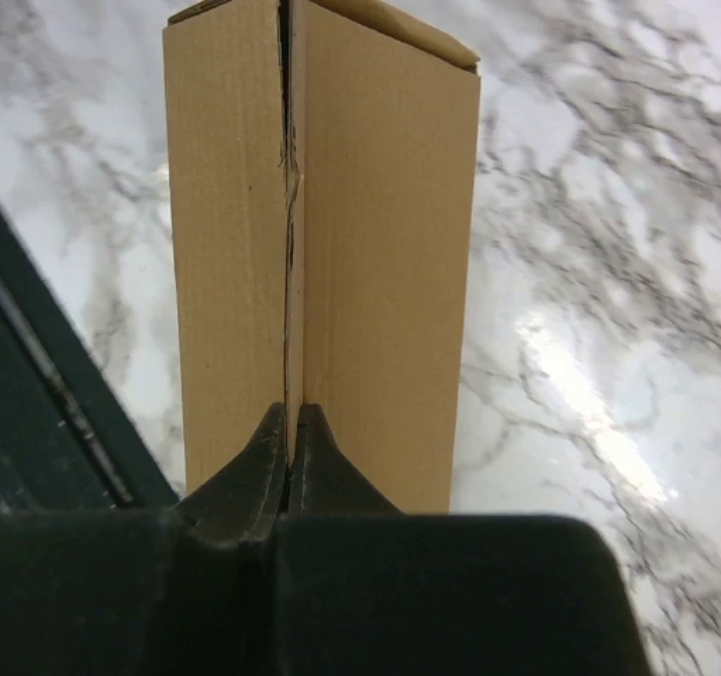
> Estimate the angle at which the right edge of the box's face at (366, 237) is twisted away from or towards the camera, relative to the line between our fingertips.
38° away
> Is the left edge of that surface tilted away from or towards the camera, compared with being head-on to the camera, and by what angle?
43° towards
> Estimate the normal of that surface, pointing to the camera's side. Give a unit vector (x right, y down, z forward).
x=0.67, y=0.18, z=-0.72
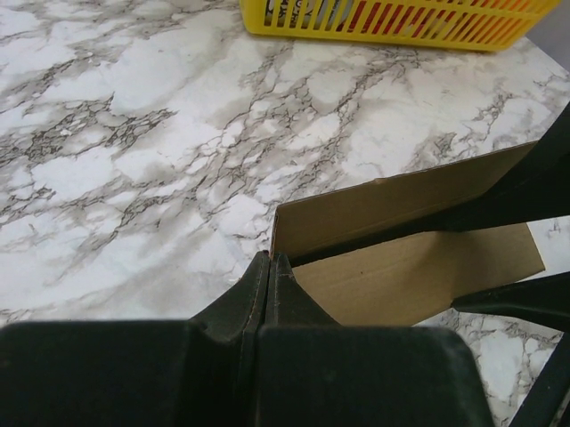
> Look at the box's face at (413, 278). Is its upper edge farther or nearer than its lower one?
farther
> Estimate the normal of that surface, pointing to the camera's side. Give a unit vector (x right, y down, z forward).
x=0.26, y=-0.31, z=-0.91
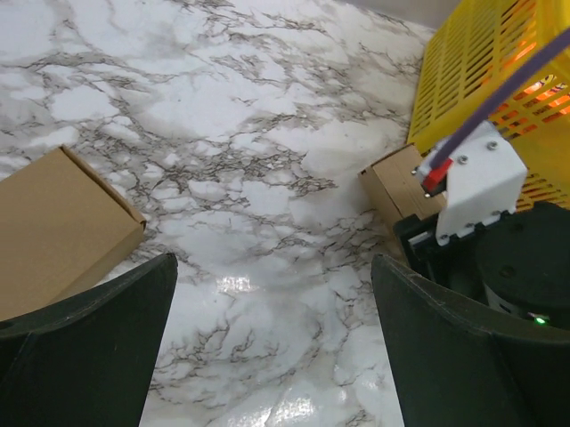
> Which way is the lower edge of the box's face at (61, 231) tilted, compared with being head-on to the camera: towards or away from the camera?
towards
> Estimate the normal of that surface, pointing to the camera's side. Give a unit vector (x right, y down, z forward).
x=0.40, y=-0.31, z=-0.86
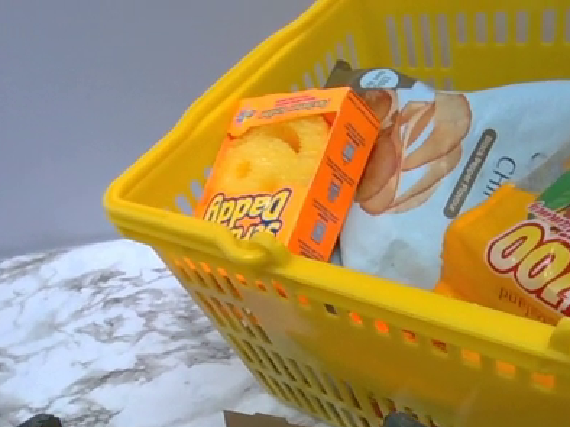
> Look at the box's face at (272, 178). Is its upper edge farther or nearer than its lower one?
farther
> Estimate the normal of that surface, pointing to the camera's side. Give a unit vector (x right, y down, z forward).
x=-0.56, y=-0.53, z=-0.64
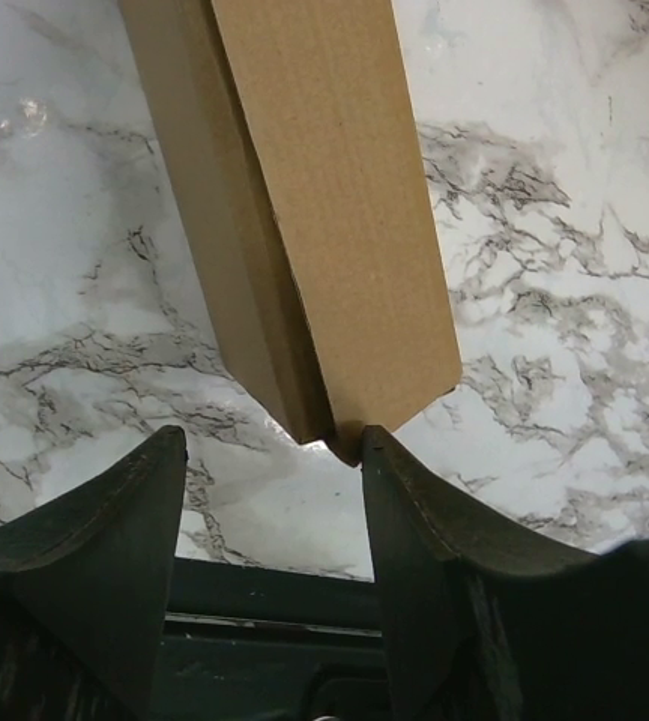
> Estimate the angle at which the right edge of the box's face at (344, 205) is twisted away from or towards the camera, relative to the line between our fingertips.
26° away
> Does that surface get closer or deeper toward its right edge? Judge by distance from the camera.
deeper
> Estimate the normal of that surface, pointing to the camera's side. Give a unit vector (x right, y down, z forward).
x=0.48, y=0.15, z=-0.86
